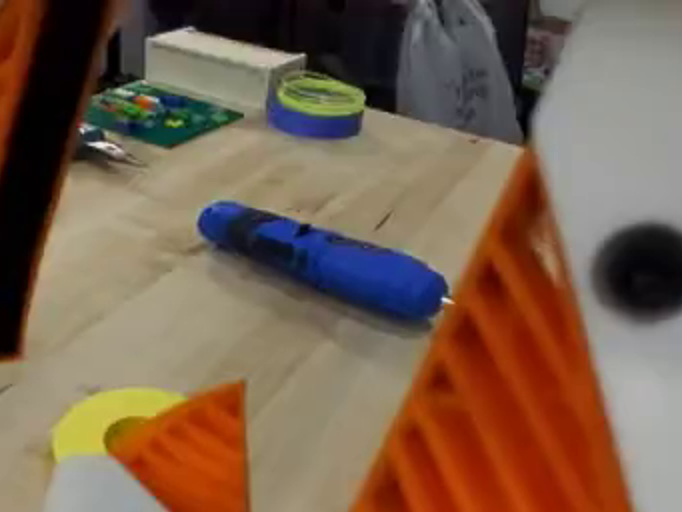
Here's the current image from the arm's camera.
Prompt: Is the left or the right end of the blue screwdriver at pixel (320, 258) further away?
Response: the left end

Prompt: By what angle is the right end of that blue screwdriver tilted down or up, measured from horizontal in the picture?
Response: down by 20°

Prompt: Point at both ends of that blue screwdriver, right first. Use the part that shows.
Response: (442, 303) and (200, 214)

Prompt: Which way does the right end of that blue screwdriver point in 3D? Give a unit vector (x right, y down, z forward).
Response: (0.87, 0.32, -0.36)

